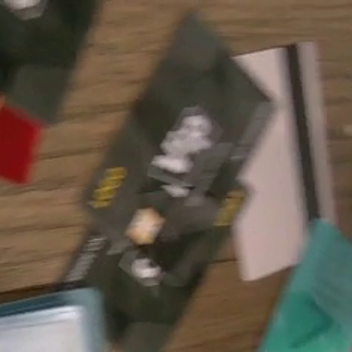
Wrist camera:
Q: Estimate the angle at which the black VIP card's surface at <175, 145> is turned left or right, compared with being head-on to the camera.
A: Right by 37 degrees
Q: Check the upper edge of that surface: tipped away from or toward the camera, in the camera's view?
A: Away
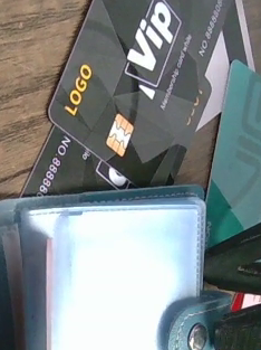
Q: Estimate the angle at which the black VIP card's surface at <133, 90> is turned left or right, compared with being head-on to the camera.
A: Right by 48 degrees
